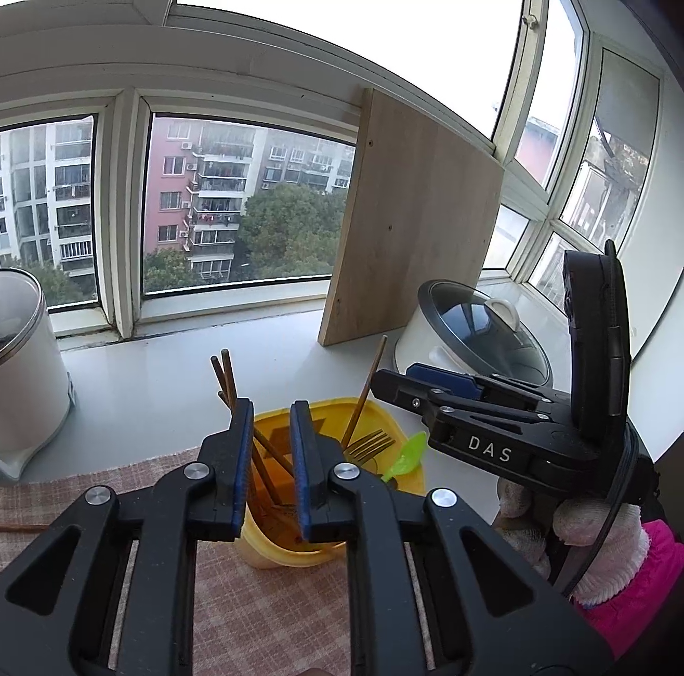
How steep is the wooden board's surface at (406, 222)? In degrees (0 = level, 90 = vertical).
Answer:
80°
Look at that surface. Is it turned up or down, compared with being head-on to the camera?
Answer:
down
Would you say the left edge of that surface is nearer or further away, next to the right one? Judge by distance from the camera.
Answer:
nearer
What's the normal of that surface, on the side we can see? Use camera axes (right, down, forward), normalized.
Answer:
(0.63, 0.51, -0.58)
